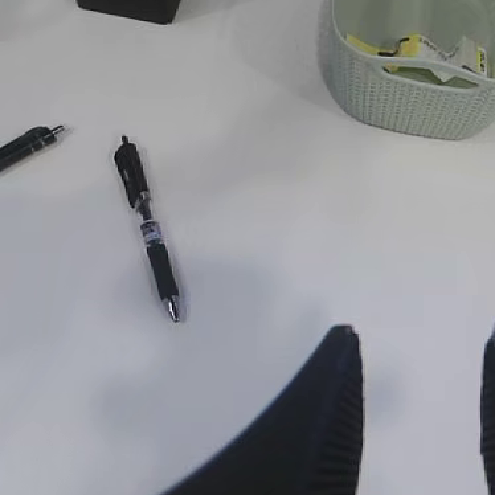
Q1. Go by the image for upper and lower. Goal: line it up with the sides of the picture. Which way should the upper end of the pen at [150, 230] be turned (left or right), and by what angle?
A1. Turn it 17 degrees right

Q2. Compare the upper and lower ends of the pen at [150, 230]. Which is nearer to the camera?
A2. The lower end

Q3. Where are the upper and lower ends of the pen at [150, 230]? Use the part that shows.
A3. [120, 137] and [178, 321]

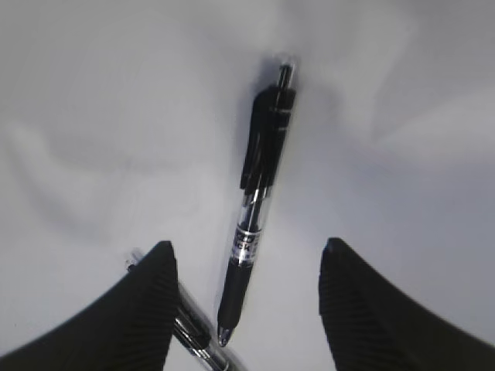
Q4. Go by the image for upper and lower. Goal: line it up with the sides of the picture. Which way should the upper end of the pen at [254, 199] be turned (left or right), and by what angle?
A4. Turn it 12 degrees left

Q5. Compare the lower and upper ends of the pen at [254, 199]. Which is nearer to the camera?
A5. The upper end

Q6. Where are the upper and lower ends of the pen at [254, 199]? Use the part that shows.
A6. [283, 61] and [223, 346]

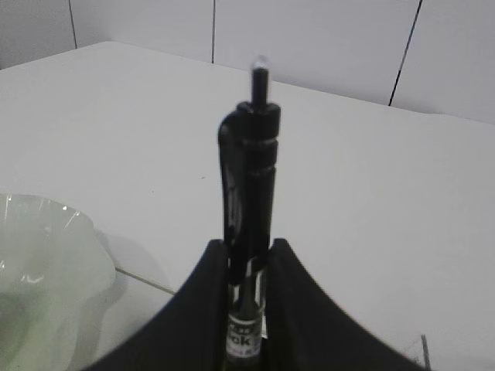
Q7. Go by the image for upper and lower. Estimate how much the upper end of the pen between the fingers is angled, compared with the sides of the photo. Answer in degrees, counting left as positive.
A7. -3

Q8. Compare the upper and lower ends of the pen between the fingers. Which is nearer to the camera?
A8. The upper end

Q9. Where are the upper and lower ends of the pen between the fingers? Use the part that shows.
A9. [254, 57] and [241, 366]

